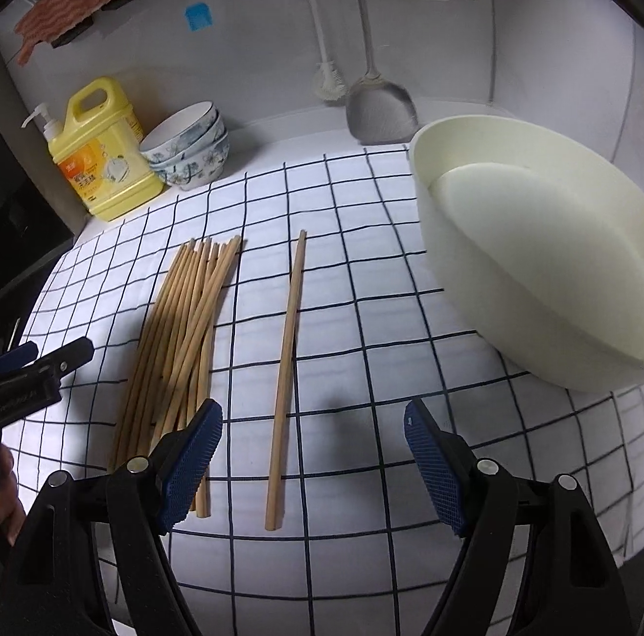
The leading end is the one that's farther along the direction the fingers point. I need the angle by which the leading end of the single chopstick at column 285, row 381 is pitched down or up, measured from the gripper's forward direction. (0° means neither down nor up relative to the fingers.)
Up by 46°
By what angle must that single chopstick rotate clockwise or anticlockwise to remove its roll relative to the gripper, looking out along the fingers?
Turn it anticlockwise by 5°
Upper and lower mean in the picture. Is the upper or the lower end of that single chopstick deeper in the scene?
The upper end
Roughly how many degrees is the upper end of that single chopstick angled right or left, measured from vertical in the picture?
Right by 6°
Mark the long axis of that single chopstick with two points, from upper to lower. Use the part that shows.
column 302, row 229 and column 272, row 531
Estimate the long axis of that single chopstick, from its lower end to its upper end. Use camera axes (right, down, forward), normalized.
(0.04, -0.85, 0.53)
